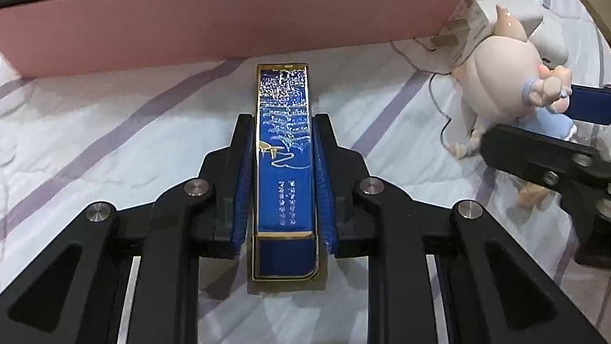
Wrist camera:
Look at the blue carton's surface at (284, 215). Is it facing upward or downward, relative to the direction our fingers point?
upward
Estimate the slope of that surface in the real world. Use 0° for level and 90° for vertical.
9 degrees
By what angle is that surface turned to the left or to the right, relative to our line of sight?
1 degree to the right
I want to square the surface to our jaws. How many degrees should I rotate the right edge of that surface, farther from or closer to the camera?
0 degrees
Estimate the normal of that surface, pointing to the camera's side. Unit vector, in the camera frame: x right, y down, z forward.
(0.09, -0.11, -0.99)
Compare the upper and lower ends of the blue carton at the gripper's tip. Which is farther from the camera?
the upper end
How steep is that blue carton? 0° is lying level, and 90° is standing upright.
3 degrees
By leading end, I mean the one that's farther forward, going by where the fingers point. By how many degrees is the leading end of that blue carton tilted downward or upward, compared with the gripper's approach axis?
41 degrees upward
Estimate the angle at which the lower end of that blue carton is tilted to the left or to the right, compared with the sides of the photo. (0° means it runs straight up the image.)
2 degrees to the right
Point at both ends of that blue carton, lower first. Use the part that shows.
(287, 279) and (280, 63)
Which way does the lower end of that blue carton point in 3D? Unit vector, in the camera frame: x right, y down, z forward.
(0.06, 0.98, -0.17)
